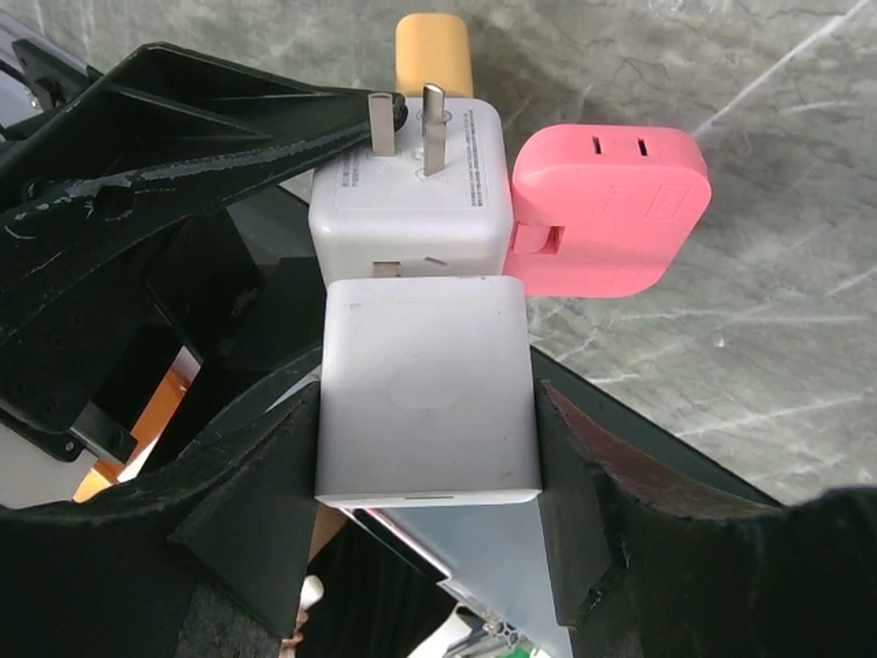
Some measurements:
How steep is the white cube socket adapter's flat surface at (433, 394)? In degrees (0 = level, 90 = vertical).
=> 74 degrees.
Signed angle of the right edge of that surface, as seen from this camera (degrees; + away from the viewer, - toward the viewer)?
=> -2
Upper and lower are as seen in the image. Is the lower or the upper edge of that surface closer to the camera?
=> Lower.
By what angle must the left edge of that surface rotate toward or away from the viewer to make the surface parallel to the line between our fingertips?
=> 0 degrees.
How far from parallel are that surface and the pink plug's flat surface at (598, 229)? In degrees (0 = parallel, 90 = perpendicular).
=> 81 degrees.
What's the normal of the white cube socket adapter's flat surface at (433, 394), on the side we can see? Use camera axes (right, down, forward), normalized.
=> [-0.02, -0.38, -0.92]
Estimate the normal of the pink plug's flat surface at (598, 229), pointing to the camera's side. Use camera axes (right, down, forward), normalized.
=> [-0.12, 0.85, -0.52]
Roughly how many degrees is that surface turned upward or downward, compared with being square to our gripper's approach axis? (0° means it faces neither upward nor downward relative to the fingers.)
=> Down by 8 degrees.
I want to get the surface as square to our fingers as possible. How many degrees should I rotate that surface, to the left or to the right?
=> Turn it right by 6 degrees.
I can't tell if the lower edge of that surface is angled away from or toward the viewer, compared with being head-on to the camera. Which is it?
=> Away.
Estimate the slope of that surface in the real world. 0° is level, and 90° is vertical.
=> 28 degrees.
